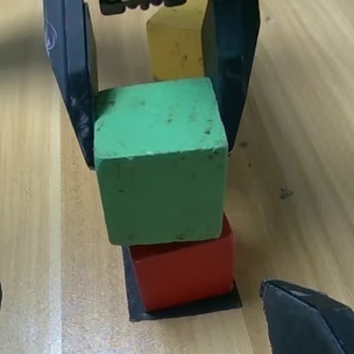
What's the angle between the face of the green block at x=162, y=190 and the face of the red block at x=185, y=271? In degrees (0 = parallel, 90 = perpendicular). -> 9°
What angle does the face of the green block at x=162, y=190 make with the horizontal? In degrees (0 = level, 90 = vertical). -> 86°
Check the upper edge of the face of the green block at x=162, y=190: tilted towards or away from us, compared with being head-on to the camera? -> towards us
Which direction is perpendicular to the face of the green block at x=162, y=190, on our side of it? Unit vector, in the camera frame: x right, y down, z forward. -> x=0.09, y=0.64, z=-0.76
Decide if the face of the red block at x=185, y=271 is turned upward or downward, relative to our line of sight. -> downward
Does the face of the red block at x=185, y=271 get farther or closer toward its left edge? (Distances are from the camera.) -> closer
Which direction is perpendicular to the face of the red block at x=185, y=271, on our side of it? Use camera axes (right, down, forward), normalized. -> x=0.25, y=0.60, z=-0.76
